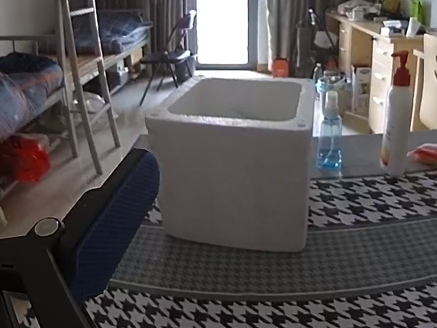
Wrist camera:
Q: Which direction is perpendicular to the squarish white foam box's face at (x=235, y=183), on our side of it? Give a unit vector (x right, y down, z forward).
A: x=-0.26, y=0.49, z=-0.83
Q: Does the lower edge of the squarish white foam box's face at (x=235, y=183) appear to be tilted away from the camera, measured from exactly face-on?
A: Yep
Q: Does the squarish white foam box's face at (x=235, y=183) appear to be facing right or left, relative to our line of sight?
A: Left
